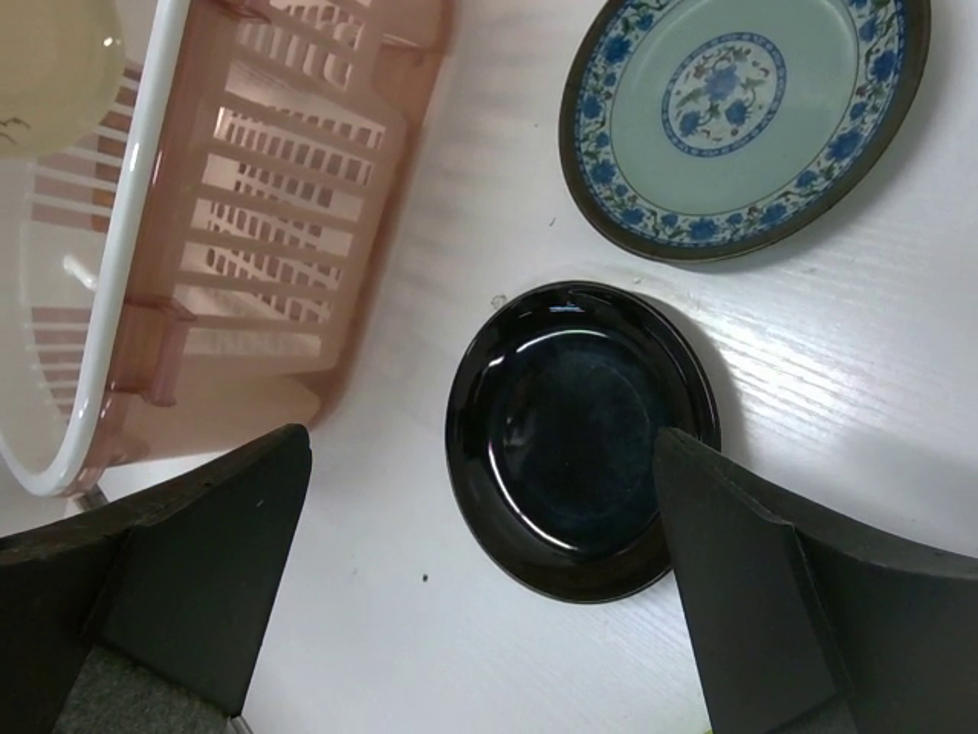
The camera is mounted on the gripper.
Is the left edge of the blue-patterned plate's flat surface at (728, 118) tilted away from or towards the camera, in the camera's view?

Away.

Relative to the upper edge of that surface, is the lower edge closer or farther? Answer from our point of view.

Closer.

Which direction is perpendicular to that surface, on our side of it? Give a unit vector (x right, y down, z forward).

(-0.64, -0.07, -0.76)

